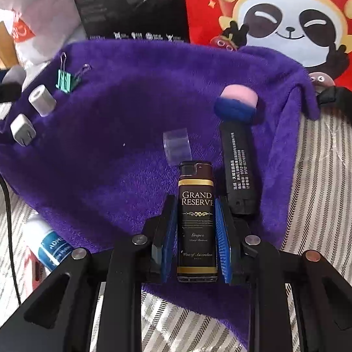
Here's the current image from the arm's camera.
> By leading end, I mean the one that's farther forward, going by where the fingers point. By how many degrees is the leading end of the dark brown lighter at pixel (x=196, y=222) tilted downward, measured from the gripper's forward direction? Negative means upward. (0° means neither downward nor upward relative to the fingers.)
-44
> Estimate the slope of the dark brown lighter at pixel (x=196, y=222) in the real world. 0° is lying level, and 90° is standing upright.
1 deg
